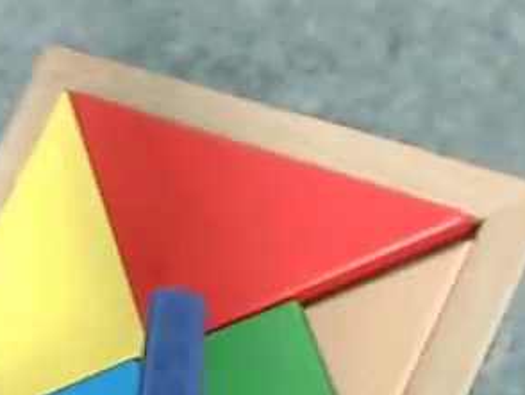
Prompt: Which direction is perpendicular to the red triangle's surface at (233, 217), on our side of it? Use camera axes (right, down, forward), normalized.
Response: x=-0.23, y=-0.43, z=-0.87

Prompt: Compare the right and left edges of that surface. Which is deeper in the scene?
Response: The left edge.

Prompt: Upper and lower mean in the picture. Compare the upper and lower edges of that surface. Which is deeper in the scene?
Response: The upper edge.

